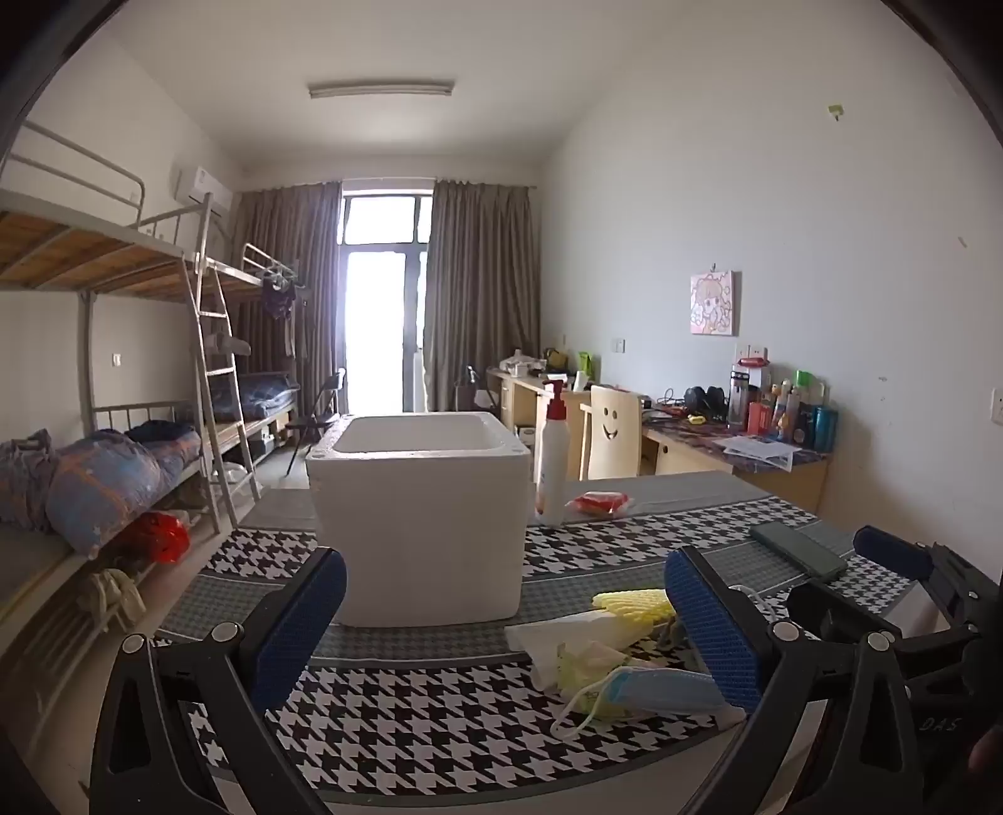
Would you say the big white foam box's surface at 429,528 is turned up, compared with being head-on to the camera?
no
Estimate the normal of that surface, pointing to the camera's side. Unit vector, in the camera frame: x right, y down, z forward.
x=0.22, y=0.18, z=-0.96
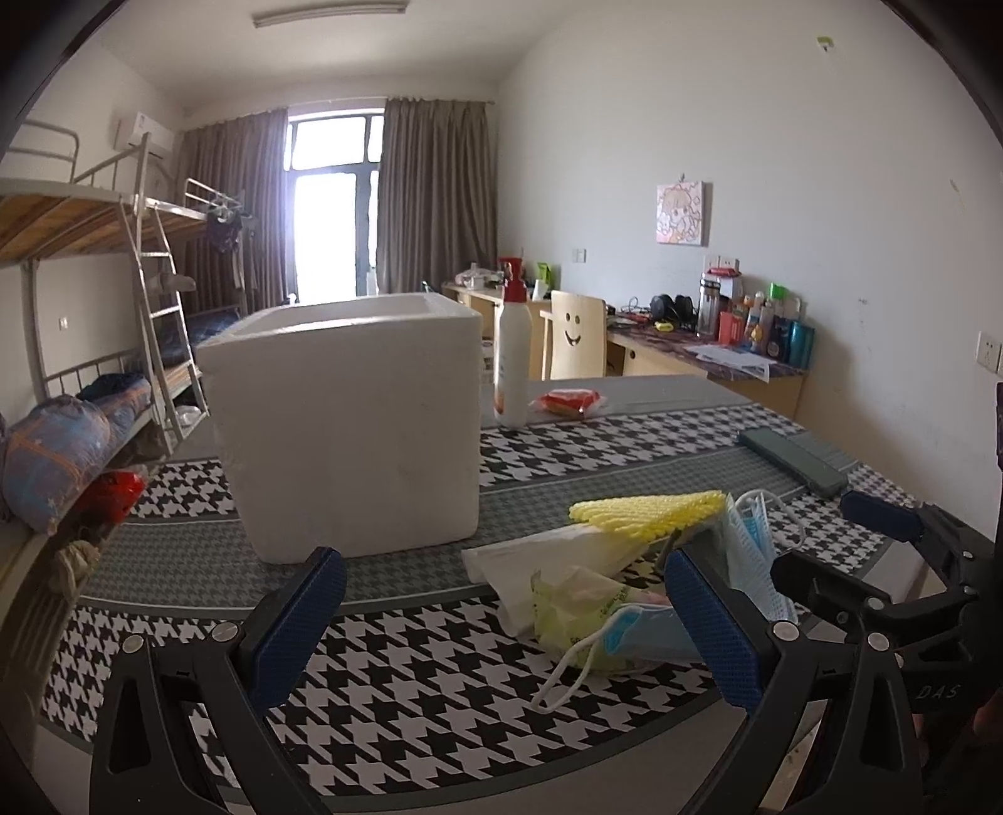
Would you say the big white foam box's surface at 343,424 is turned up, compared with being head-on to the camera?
no
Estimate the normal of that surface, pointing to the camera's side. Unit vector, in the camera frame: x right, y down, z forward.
x=0.33, y=0.37, z=-0.87
